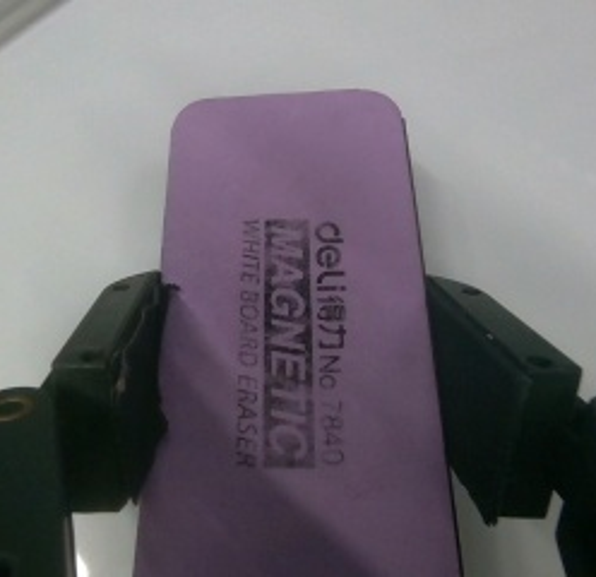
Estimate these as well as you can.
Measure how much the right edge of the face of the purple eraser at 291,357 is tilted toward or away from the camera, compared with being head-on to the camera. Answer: 0 degrees
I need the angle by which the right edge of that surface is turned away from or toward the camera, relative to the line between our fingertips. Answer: toward the camera by 6 degrees
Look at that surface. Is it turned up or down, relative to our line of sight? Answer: up
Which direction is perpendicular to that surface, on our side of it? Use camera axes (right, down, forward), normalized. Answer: (0.01, -0.33, -0.94)
